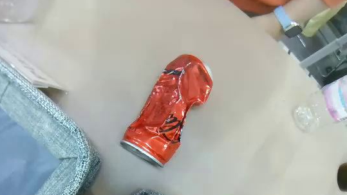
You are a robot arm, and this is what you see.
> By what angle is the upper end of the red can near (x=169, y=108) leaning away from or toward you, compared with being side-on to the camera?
Away by 27°
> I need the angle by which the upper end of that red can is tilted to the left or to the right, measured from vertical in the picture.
Right by 29°
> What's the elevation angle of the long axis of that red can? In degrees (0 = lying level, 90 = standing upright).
2°
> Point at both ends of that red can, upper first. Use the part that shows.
(x=197, y=58) and (x=141, y=158)
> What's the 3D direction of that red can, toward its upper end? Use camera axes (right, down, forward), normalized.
x=0.43, y=-0.77, z=0.47
